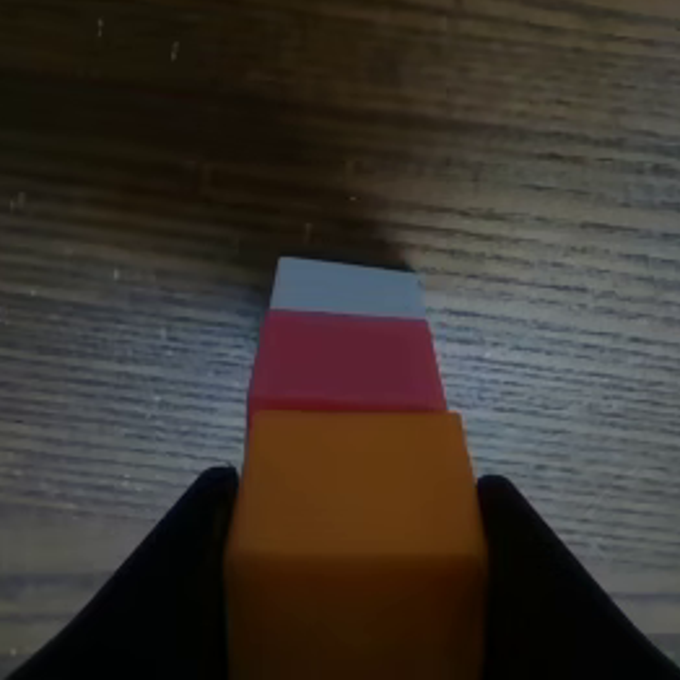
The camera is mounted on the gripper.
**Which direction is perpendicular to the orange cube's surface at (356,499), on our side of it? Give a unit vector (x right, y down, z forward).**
[0.03, -0.85, -0.53]

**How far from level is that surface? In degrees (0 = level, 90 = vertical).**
84 degrees.

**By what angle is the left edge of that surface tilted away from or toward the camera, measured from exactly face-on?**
3 degrees toward the camera.

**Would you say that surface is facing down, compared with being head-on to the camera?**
No.

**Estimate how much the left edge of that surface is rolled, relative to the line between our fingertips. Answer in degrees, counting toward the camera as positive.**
3

